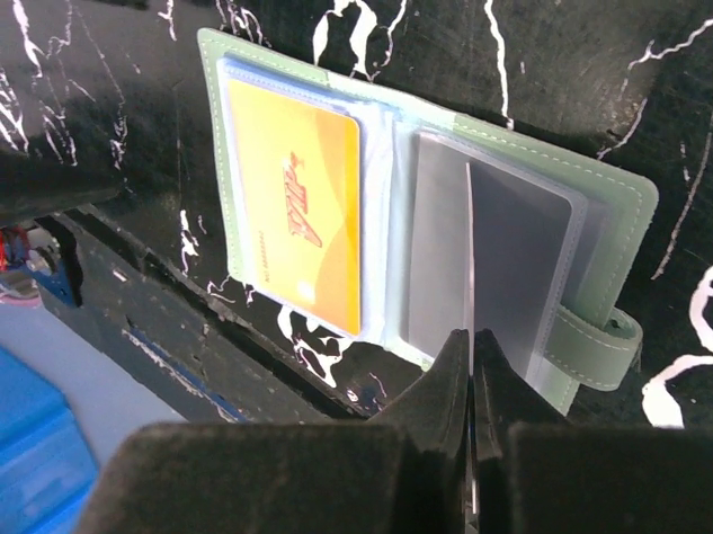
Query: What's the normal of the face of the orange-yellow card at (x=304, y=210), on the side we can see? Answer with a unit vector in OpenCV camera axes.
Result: (-0.63, 0.41, -0.66)
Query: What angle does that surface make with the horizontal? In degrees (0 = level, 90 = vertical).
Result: 3 degrees
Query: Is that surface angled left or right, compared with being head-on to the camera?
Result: Left
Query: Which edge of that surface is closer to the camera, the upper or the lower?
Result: The upper edge
